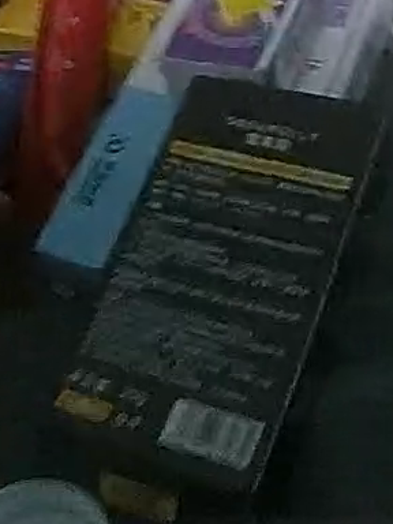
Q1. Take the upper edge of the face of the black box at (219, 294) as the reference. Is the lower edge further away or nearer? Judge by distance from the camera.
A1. nearer

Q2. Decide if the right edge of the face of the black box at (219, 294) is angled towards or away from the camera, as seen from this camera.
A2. towards the camera

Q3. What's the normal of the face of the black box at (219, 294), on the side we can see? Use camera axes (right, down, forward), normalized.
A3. [-0.29, -0.40, -0.87]

